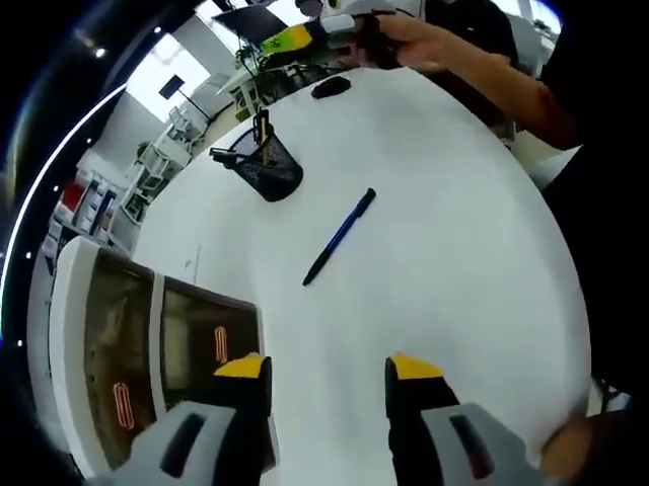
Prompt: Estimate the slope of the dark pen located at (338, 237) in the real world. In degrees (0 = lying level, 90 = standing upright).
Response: 0 degrees.

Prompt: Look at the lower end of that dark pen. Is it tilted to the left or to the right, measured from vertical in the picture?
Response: Left.

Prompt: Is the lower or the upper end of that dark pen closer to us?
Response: Lower.

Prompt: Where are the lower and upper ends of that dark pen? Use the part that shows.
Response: (303, 285) and (374, 190)

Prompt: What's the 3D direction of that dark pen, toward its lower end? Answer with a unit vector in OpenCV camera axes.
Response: [-0.60, 0.80, -0.10]

